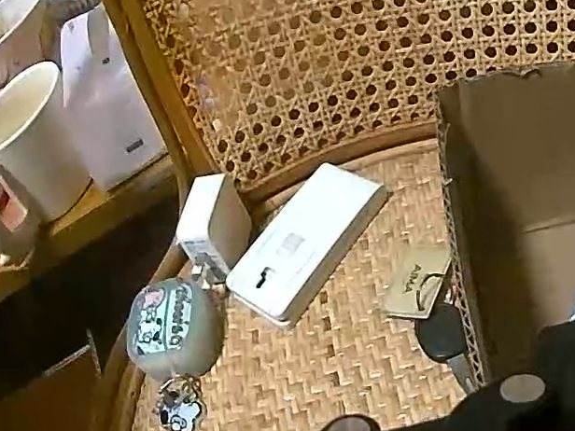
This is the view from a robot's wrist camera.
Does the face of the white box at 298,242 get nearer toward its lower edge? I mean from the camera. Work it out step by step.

Normal (right, down, forward): x=-0.33, y=-0.65, z=-0.69
Result: yes

